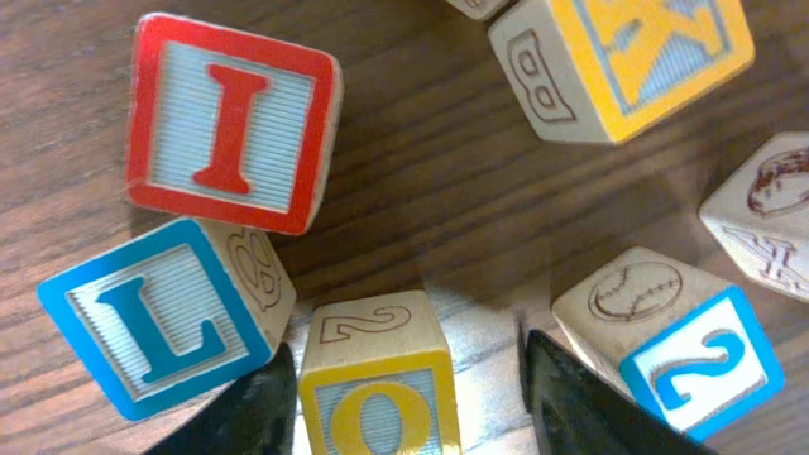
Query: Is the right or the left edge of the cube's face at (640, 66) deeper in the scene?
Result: right
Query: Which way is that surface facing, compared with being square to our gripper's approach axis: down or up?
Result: up
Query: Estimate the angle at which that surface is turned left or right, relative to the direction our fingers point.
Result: 6° right
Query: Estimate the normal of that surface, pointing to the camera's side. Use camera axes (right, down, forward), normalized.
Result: (0.11, 0.21, -0.97)
